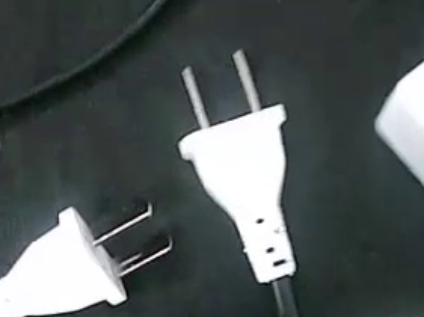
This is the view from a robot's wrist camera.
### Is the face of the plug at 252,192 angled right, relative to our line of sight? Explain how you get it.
Normal (right, down, forward): x=0.15, y=0.02, z=-0.99
Result: Yes

